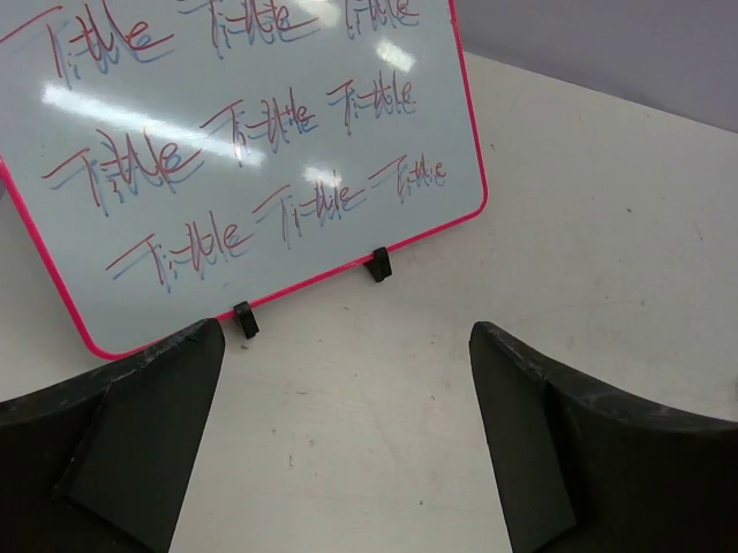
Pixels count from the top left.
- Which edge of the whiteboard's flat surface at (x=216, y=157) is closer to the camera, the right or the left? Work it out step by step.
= Normal (right, down, forward): [0.46, 0.16, -0.87]
Result: Left
